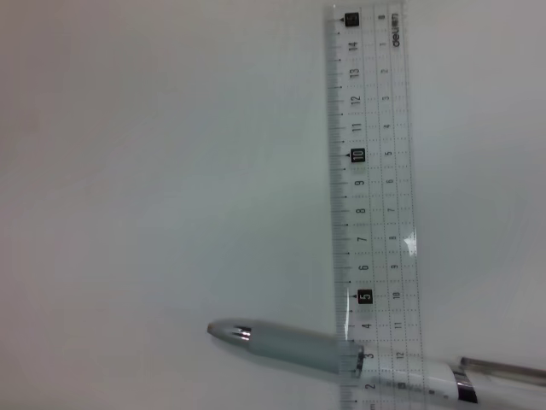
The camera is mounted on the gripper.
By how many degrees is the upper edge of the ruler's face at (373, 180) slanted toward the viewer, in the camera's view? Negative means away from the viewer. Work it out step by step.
Normal (right, down, forward): x=-0.08, y=-0.02, z=-1.00
Result: -4
